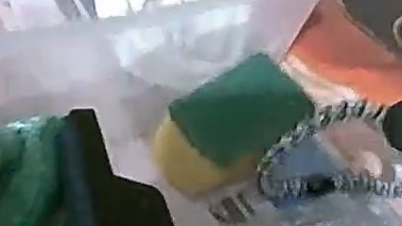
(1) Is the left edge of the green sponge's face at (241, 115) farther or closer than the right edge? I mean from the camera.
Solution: Closer.
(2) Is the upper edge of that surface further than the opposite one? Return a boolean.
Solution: True
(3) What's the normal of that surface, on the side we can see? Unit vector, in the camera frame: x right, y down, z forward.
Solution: (0.39, -0.57, -0.73)
